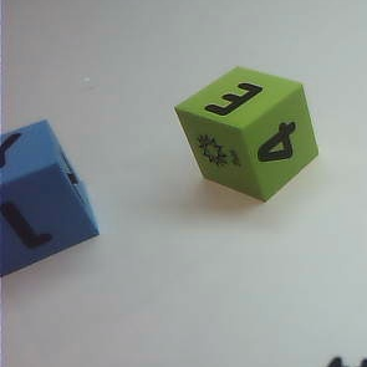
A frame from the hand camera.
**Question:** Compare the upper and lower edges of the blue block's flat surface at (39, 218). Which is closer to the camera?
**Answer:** Upper.

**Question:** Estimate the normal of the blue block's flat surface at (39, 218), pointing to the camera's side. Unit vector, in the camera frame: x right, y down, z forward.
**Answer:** x=0.26, y=0.51, z=-0.82

